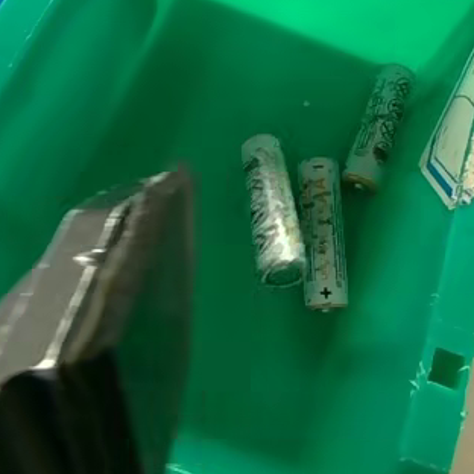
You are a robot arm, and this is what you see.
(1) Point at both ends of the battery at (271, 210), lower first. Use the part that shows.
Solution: (284, 287) and (259, 134)
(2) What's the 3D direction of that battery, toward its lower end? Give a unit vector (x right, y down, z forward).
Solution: x=0.12, y=0.92, z=-0.37
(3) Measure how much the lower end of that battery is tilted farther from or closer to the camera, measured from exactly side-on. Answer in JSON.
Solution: {"direction": "closer", "degrees": 24}
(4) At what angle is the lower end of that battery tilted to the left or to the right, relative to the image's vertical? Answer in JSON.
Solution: {"direction": "right", "degrees": 9}
